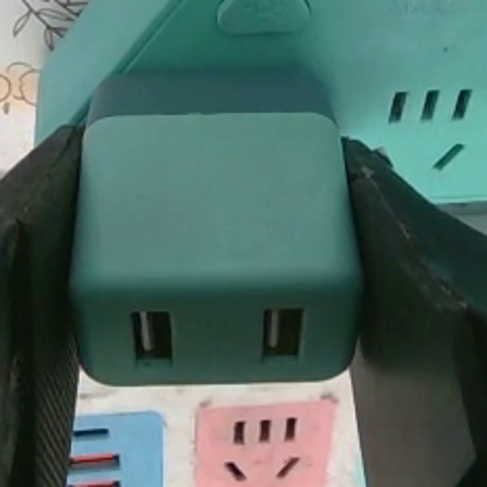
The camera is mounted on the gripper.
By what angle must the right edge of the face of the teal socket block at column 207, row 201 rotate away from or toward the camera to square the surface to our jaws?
0 degrees
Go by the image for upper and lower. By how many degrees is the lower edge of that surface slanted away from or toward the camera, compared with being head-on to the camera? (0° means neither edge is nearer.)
39 degrees toward the camera
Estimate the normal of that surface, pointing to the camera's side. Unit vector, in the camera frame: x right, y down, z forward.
x=0.02, y=-0.59, z=-0.81
